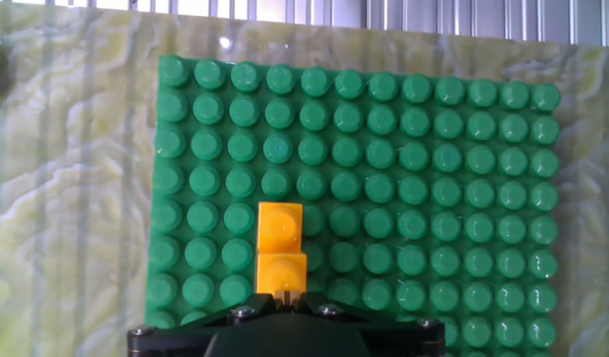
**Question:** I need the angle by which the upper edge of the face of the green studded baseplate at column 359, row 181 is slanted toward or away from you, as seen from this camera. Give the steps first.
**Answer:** Normal (right, down, forward): x=0.13, y=-0.05, z=-0.99
Result: 3 deg away from me

